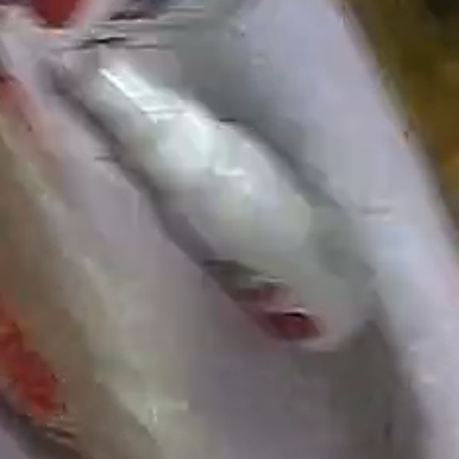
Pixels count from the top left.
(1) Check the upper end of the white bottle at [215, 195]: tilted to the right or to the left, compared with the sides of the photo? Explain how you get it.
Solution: Ends: upper [86, 45]; lower [333, 354]
Result: left
